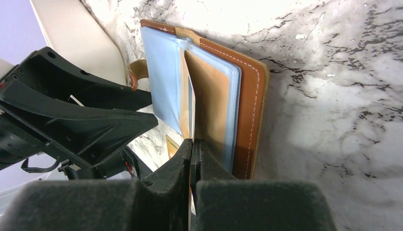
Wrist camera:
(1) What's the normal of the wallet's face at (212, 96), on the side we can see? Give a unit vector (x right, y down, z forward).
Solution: x=-0.82, y=0.22, z=-0.52
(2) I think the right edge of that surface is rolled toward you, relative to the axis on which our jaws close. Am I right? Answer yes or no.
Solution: Yes
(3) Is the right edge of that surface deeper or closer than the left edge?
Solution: Closer
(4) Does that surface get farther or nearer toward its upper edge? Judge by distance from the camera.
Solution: Nearer
